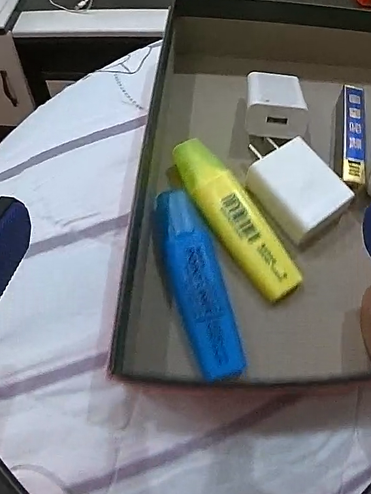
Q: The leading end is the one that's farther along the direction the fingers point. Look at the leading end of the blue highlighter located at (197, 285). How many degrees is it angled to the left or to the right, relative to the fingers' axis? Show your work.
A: Ends: upper (167, 191); lower (229, 377)
Axis, lower to upper (right, down, forward): x=-0.28, y=-0.91, z=0.30
Fingers: x=0.01, y=-0.62, z=0.78
Result: to the left by 20 degrees
